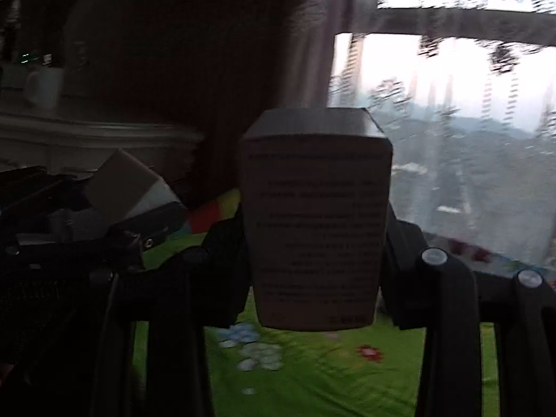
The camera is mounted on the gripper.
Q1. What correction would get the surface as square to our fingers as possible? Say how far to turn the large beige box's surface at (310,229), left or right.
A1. Turn it 2° right

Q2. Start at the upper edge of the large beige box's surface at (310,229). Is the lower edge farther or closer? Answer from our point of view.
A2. Farther

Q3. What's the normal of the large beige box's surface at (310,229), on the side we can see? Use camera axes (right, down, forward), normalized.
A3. (-0.14, 0.41, -0.90)

